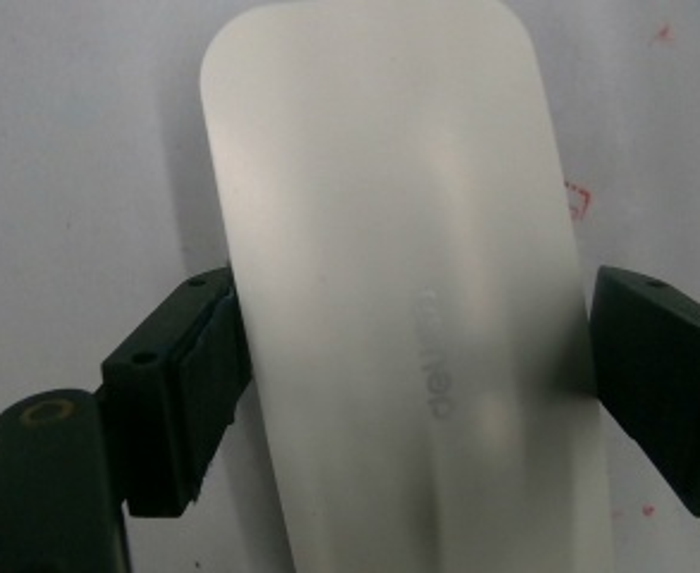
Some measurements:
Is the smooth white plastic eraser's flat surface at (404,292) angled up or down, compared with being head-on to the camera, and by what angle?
Down by 5 degrees.

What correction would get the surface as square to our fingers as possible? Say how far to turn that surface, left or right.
Turn it left by 7 degrees.

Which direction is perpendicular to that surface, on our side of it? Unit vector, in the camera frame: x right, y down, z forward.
[0.07, 0.07, -0.99]

